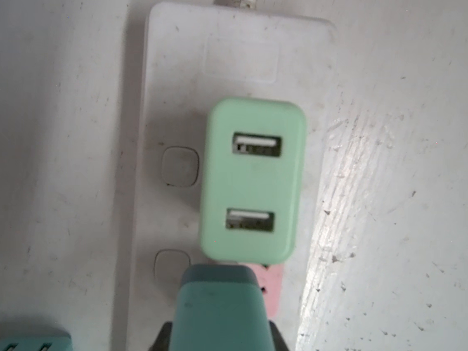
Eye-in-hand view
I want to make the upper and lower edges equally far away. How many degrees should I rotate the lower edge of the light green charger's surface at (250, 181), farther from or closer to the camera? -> Turn it closer to the camera by 7°.
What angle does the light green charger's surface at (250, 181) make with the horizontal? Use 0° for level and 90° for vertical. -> 2°.
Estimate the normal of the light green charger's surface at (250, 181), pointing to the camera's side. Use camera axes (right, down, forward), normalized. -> (0.08, 0.10, -0.99)
